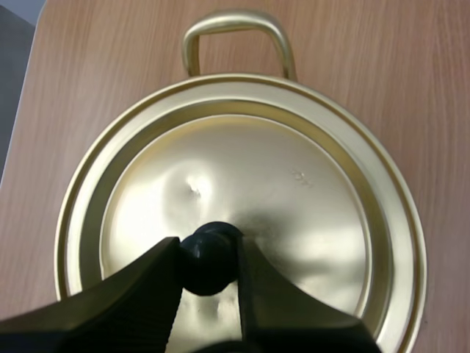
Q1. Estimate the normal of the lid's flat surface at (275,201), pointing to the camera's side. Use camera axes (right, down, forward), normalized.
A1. [-0.20, -0.13, -0.97]

